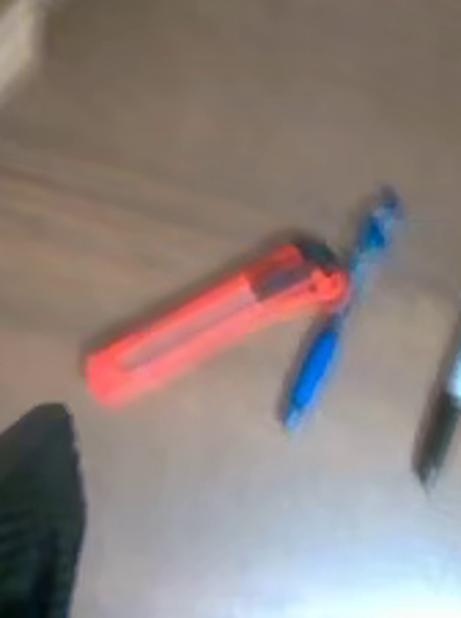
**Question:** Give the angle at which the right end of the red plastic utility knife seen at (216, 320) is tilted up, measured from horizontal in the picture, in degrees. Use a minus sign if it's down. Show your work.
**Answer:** Ends: right (336, 254); left (90, 390)
Result: 29

